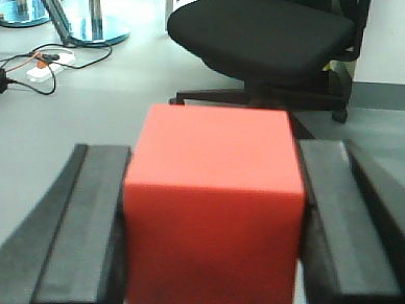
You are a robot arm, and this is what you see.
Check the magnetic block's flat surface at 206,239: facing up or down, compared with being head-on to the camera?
Down
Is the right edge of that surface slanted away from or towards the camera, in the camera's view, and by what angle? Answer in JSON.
{"direction": "towards", "degrees": 3}
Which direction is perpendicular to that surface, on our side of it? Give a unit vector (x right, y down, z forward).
[-0.05, 0.48, -0.87]
